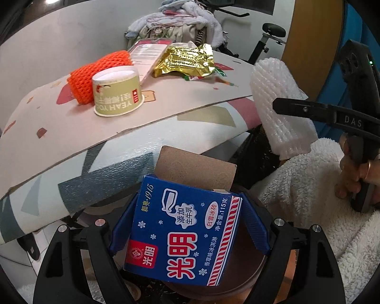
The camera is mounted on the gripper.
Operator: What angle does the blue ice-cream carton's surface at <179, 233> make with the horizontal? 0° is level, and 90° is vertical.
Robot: 23 degrees
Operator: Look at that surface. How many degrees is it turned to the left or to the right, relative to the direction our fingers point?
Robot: right by 9 degrees
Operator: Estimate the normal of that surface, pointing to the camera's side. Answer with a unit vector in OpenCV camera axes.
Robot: x=0.16, y=-0.27, z=-0.95
